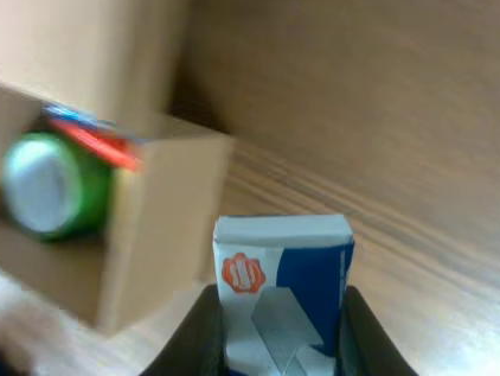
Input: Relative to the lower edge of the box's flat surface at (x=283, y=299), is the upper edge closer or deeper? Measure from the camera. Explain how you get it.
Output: Normal (right, down, forward): x=-0.14, y=0.26, z=-0.96
Result: Closer.
